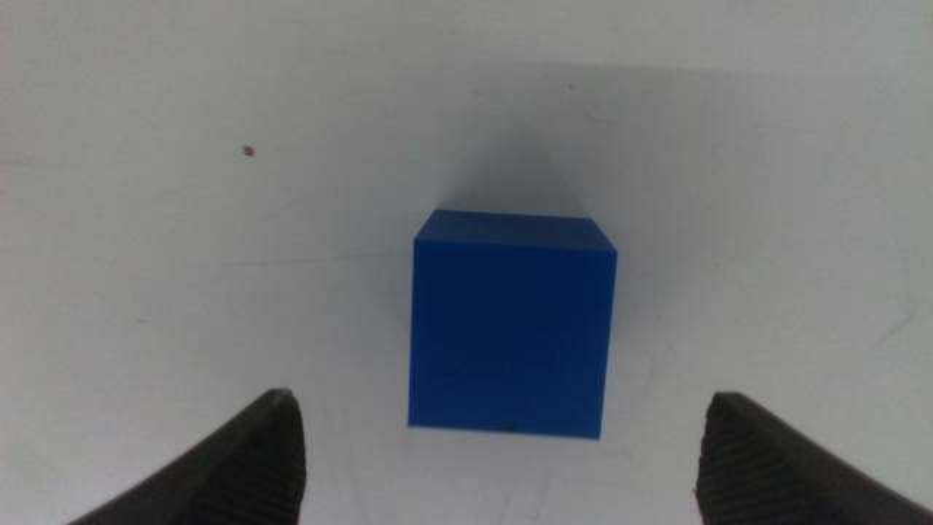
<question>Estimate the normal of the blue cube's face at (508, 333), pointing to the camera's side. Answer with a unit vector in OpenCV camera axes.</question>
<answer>(-0.06, 0.17, -0.98)</answer>
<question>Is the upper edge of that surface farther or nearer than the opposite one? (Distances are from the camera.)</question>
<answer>Nearer</answer>
